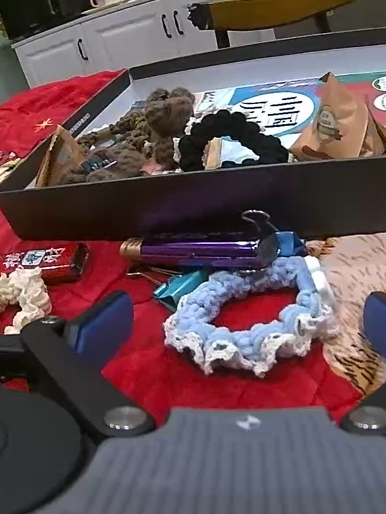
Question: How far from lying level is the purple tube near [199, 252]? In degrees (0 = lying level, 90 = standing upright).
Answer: 7°

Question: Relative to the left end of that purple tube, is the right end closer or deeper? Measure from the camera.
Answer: closer

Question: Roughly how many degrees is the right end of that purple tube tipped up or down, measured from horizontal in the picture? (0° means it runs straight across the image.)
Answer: 2° down

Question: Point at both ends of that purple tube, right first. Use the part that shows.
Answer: [278, 254] and [120, 249]

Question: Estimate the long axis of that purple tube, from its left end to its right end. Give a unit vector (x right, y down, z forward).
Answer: x=0.80, y=0.03, z=-0.60

